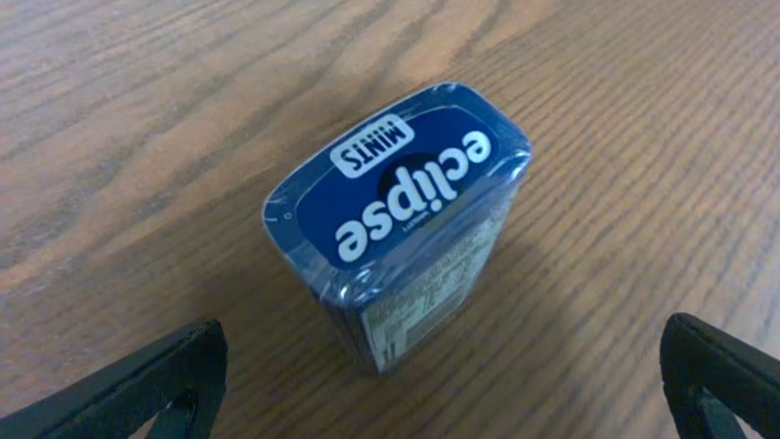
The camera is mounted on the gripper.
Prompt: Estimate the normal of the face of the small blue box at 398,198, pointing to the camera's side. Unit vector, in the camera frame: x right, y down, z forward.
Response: (-0.01, -0.40, -0.91)

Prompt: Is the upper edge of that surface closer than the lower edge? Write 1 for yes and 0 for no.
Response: 0

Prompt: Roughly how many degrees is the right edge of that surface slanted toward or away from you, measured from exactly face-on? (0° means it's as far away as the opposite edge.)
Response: Away from me by 1°.

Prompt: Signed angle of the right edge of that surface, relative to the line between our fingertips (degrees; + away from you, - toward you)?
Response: 5

